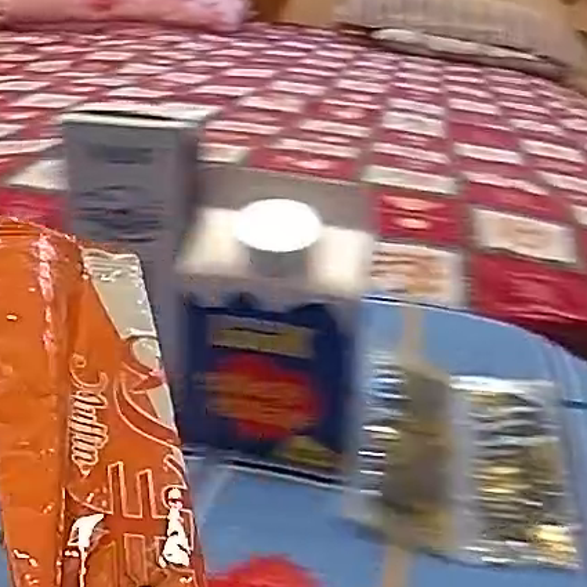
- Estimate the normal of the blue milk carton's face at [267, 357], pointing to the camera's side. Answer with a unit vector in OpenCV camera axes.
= (-0.12, 0.33, -0.94)
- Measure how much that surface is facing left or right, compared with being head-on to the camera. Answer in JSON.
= {"direction": "left", "degrees": 9}
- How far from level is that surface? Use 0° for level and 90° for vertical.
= 88 degrees
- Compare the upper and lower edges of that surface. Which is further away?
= lower
